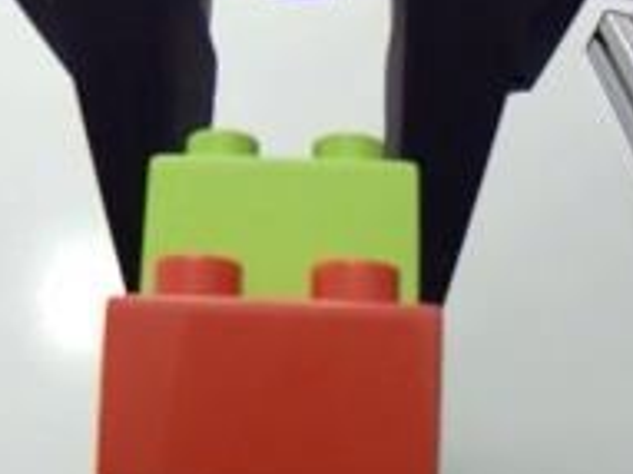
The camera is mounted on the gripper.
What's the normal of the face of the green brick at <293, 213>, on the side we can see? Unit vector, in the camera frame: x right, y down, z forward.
x=0.03, y=-0.17, z=-0.98
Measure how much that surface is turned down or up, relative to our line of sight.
12 deg up
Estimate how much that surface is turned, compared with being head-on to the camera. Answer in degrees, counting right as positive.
0
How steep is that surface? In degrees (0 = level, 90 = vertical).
25 deg
